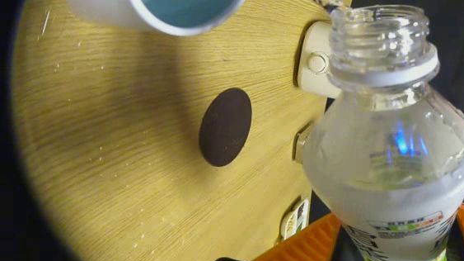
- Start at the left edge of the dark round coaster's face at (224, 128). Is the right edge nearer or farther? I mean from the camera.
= farther
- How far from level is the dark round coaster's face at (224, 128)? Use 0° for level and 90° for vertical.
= 0 deg
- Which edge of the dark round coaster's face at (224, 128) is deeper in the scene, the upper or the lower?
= the lower edge
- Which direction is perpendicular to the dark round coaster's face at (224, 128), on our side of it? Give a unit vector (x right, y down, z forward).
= (0.76, 0.30, -0.57)
